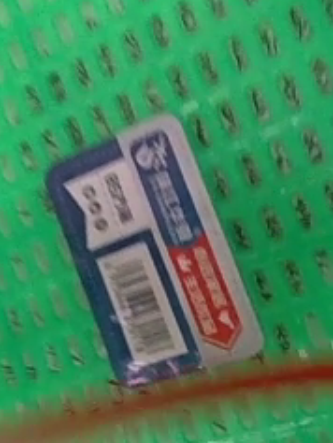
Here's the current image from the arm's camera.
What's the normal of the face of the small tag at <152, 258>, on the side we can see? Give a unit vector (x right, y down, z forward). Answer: x=-0.29, y=0.06, z=-0.96
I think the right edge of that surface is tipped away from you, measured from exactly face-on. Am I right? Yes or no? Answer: No
